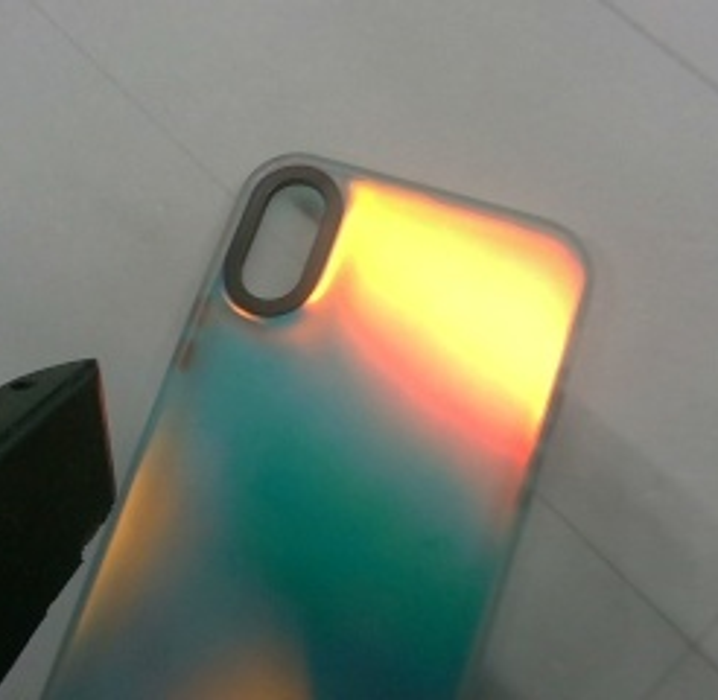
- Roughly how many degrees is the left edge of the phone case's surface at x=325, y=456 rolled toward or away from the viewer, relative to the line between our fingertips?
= 5 deg away
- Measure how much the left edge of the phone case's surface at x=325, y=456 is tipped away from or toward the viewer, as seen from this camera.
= 7 deg away
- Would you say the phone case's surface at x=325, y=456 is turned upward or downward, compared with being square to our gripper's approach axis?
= Up
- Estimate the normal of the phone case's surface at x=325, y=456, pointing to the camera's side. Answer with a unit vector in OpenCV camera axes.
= (-0.08, -0.16, -0.98)
